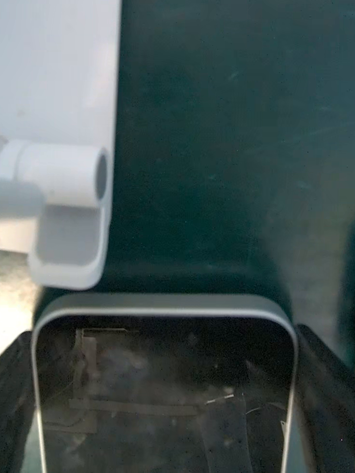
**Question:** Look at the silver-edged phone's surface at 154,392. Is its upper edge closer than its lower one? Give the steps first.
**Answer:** Normal (right, down, forward): x=0.07, y=0.39, z=-0.92
Result: Yes.

